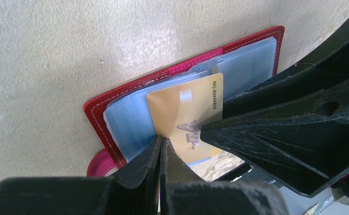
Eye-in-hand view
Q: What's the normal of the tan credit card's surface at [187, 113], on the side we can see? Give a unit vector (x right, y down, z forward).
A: (0.25, 0.54, -0.81)
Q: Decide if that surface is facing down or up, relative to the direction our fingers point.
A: up
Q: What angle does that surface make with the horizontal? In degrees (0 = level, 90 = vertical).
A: 12 degrees
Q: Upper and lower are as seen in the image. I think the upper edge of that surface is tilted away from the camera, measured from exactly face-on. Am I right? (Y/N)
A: N
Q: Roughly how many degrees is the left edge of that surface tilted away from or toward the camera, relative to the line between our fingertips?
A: toward by 14 degrees
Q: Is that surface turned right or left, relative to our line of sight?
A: right
